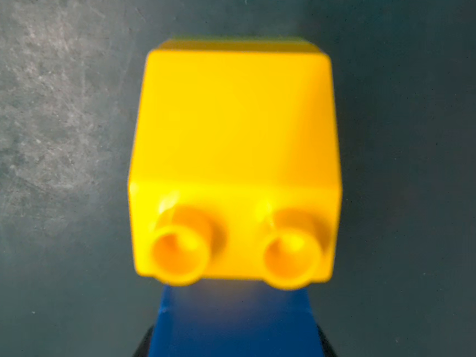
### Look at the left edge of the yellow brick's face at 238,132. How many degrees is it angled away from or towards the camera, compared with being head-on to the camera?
2° towards.

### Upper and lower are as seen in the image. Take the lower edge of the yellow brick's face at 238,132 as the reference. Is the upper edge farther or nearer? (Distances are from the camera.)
Farther.

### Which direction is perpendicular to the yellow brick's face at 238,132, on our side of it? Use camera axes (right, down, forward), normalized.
x=0.03, y=-0.37, z=-0.93

